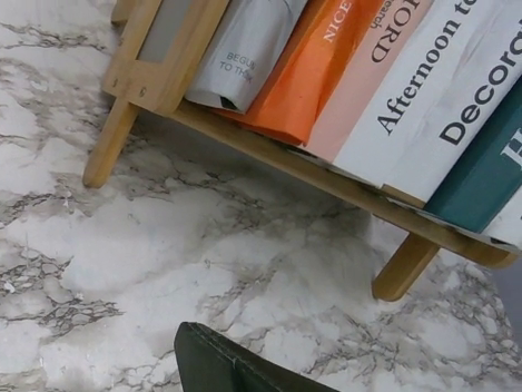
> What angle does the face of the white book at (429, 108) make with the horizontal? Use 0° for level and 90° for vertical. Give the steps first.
Normal (right, down, forward): x=0.41, y=0.25, z=-0.88
Up: x=0.69, y=-0.40, z=-0.60
Result: 45°
